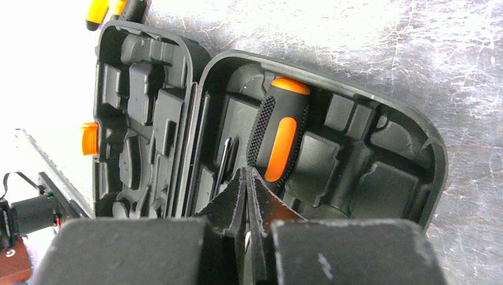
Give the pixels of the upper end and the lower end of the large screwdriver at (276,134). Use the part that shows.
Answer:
(288,78) and (264,190)
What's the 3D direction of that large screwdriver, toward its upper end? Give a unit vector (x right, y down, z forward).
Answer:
(0.20, -0.97, -0.17)
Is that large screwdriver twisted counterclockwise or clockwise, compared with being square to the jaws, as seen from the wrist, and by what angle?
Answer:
Clockwise by 15 deg
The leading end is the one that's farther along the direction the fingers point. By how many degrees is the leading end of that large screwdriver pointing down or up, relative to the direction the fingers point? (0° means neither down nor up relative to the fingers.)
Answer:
Up by 50 deg
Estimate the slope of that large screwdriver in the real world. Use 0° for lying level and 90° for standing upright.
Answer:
6 deg
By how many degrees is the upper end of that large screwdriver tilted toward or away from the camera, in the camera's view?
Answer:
Toward the camera by 7 deg
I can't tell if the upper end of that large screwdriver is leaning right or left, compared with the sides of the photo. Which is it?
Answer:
Right
